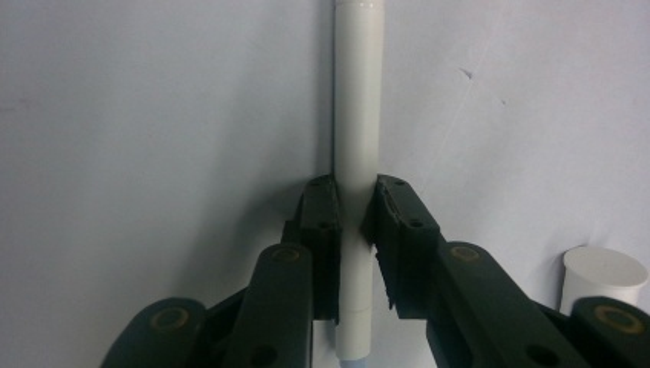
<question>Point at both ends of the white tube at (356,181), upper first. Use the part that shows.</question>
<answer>(359,0) and (352,360)</answer>
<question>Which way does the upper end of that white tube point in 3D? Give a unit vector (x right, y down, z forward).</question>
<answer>(-0.01, -0.96, -0.27)</answer>
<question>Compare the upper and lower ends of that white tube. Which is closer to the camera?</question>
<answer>Upper.</answer>
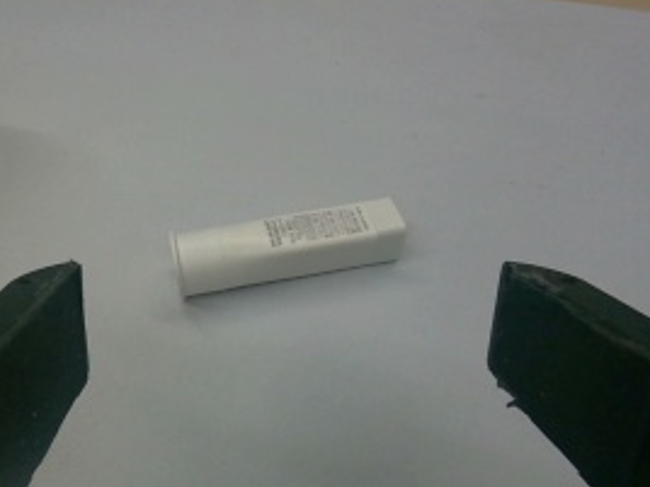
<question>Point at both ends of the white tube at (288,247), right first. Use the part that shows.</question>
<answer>(404,226) and (176,267)</answer>
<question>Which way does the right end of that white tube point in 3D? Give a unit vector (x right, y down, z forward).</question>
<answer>(0.94, -0.17, 0.29)</answer>
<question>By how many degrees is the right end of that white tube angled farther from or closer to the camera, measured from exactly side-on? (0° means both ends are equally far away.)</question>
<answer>13° farther.</answer>
